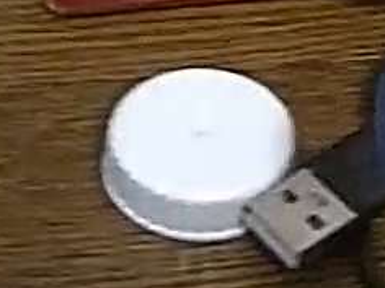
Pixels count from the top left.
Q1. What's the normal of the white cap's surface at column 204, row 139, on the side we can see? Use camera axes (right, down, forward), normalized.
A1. [0.07, -0.62, -0.78]

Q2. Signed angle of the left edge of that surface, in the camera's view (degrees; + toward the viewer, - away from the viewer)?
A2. 5

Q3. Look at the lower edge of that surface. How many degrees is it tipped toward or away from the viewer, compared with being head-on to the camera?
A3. Toward the viewer by 39 deg.

